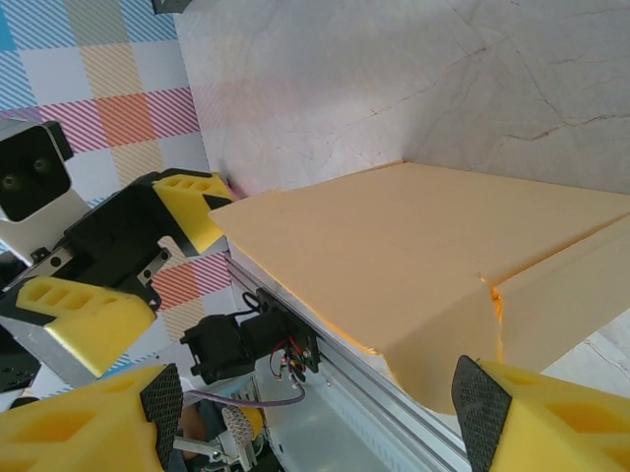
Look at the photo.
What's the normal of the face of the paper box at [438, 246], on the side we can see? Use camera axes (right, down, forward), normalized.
[-0.13, -0.92, -0.37]

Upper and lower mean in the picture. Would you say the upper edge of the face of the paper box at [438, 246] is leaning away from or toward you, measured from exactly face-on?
away

